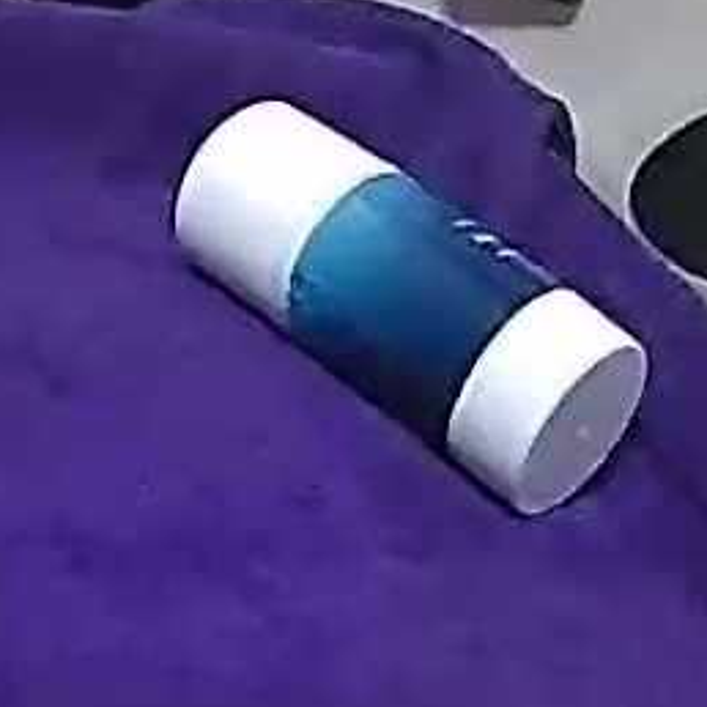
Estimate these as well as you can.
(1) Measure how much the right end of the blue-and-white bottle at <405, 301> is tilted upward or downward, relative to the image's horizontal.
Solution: down by 37°
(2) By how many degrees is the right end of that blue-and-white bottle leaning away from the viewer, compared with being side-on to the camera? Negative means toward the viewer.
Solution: -25
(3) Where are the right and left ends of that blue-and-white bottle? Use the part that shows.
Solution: <607, 463> and <191, 154>
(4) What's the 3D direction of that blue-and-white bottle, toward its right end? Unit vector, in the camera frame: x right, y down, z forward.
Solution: (0.72, 0.55, -0.42)
